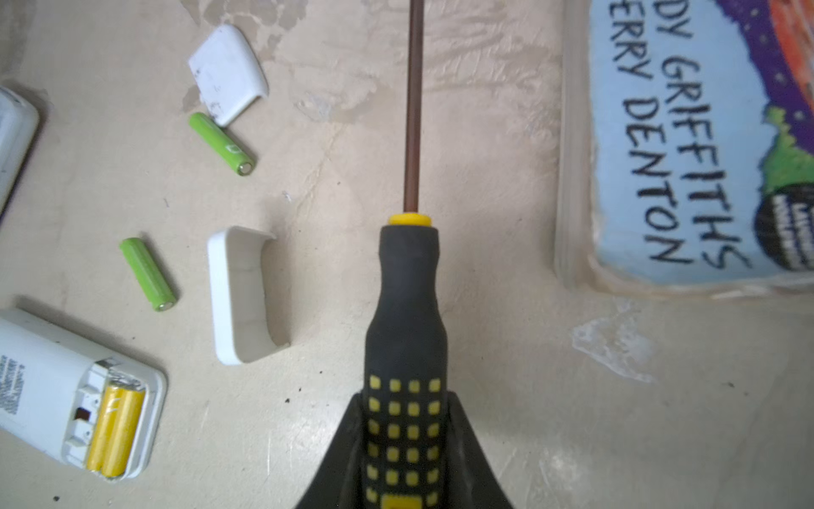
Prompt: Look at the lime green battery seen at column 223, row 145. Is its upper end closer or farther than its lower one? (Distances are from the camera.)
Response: farther

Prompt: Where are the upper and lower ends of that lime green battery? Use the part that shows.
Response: column 192, row 114 and column 250, row 172

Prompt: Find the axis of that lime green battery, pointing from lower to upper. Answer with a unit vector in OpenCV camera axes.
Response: x=-0.74, y=-0.65, z=0.16

